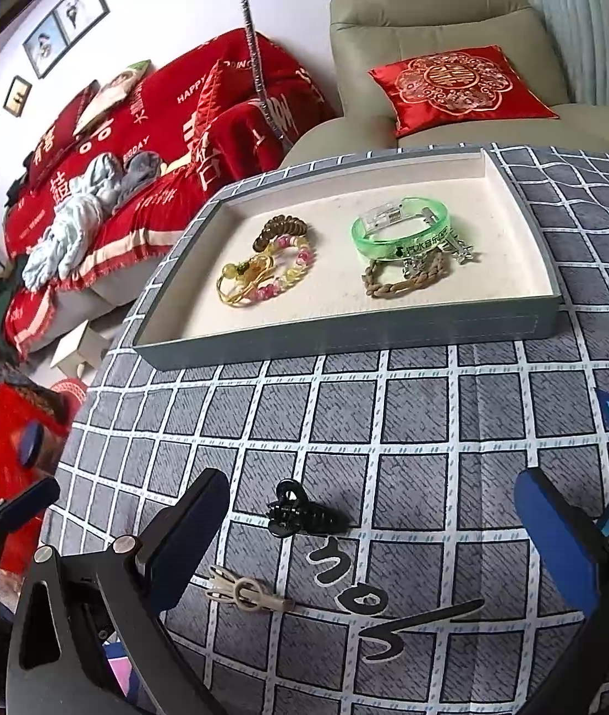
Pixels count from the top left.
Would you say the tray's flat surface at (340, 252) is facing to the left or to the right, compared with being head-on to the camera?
left
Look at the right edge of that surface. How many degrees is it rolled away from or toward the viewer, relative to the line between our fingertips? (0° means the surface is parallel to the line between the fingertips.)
13° toward
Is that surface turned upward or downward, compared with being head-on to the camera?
up
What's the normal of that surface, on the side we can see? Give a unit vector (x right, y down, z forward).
x=-0.37, y=-0.56, z=-0.74
